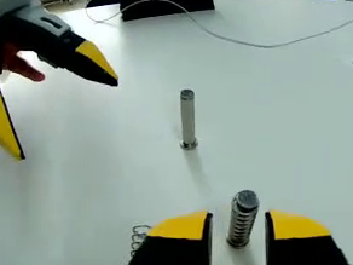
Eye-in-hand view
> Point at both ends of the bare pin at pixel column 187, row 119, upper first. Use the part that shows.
column 187, row 88 and column 189, row 149
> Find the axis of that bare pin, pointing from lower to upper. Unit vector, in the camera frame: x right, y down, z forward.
x=-0.06, y=-0.72, z=-0.69
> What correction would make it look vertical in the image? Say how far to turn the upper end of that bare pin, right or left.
Turn it right by 2 degrees
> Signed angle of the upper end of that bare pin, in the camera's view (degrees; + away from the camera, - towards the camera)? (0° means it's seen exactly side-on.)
-41
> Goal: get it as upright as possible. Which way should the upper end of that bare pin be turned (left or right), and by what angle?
0 degrees
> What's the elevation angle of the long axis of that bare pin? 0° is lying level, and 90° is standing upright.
89 degrees
